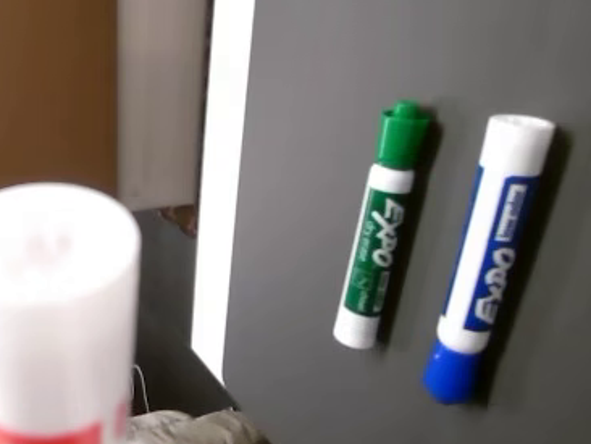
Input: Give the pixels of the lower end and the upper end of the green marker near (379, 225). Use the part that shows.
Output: (353, 348) and (406, 101)
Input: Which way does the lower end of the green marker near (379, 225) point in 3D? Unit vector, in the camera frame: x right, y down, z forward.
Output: (-0.15, 0.92, 0.37)
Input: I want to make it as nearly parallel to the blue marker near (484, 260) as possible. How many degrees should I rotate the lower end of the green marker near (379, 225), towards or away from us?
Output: turn it away from us by 2°
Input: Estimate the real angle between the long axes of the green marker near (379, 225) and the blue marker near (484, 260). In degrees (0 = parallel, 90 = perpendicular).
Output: 2°
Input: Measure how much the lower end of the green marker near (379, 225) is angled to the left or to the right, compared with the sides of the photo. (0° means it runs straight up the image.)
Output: left by 12°
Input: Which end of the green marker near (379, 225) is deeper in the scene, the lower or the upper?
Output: lower
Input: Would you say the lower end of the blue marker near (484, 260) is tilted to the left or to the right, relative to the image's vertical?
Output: left
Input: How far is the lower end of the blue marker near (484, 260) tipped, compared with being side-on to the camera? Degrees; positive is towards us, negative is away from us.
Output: -24
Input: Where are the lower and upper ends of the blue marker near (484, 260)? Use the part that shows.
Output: (444, 403) and (523, 115)
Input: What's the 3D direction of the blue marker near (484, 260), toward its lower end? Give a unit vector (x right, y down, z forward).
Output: (-0.13, 0.91, 0.39)
